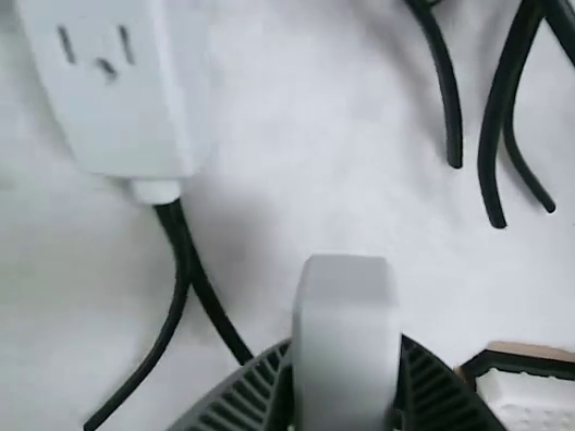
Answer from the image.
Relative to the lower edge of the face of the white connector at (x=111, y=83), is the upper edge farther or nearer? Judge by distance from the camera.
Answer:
nearer
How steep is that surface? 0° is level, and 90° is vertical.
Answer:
8°
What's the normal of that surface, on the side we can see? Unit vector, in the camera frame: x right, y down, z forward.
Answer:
[-0.01, 0.65, -0.76]
